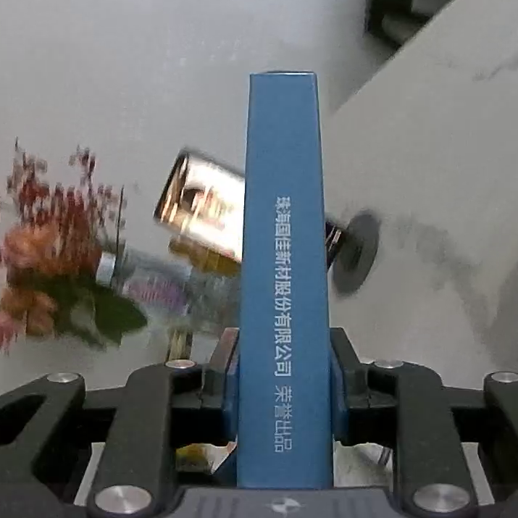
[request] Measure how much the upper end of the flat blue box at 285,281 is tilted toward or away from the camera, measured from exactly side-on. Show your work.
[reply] Ends: upper 281,71; lower 288,490
Axis, lower to upper (right, down, forward): [0.01, -0.89, 0.46]
Result: 30° away from the camera.
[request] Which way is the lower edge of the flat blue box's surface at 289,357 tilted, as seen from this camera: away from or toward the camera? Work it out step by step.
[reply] Normal (right, down, forward): [-0.11, -0.48, -0.87]
Result: Toward the camera.
